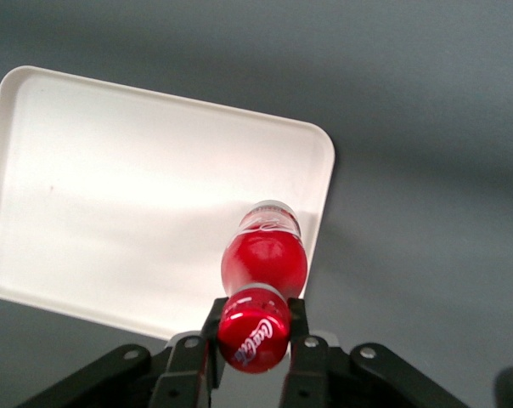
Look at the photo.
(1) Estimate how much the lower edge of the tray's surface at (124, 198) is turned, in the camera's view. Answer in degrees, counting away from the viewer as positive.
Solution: 3
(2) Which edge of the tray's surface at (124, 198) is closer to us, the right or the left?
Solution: right
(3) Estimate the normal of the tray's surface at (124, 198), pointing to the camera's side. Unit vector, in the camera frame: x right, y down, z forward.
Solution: x=-0.12, y=0.06, z=-0.99
